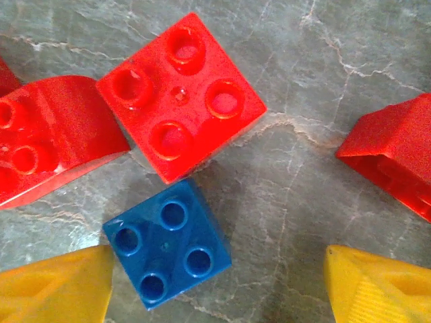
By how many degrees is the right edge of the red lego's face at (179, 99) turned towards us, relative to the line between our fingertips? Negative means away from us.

1

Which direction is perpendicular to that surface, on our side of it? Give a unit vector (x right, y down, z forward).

(-0.03, -0.02, -1.00)

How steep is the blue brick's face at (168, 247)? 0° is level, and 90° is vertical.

7 degrees

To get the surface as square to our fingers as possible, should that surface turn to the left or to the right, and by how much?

turn it to the right by 5 degrees

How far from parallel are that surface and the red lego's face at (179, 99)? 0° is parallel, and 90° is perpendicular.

6 degrees

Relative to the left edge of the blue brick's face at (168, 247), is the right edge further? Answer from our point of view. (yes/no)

no

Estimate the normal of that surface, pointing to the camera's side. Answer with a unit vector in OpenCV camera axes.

(-0.09, -0.12, -0.99)

